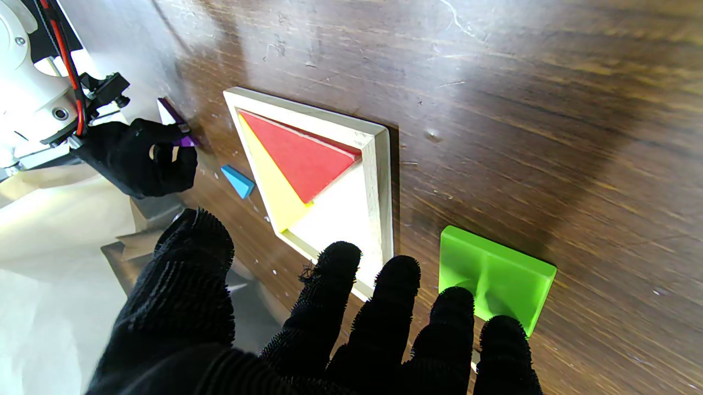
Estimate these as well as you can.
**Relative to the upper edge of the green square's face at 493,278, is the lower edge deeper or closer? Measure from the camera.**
Deeper

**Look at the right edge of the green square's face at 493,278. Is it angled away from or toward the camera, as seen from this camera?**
Toward

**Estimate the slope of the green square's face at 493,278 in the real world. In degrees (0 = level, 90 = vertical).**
1°

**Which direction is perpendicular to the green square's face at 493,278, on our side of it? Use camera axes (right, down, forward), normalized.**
(-0.69, 0.49, -0.53)

